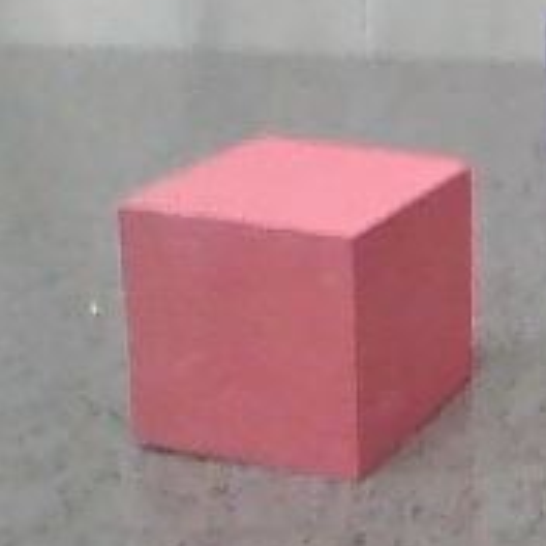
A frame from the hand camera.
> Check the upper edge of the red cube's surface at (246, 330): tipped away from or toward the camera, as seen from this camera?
Toward the camera
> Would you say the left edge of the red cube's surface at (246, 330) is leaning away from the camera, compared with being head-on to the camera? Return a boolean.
True
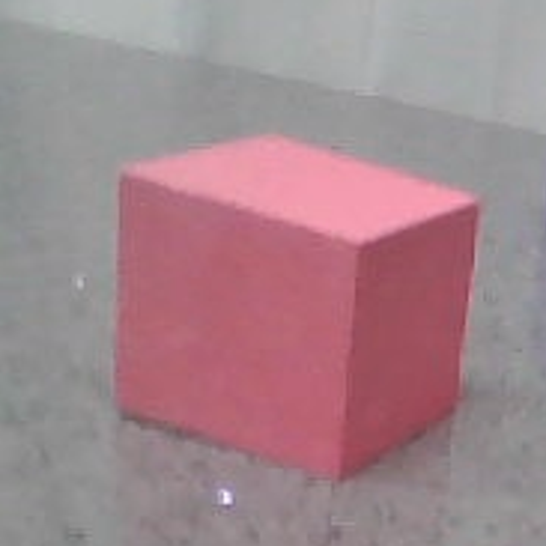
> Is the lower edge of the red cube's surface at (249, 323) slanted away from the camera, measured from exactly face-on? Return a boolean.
True
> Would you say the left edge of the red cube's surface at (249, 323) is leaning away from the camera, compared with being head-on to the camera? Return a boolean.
True
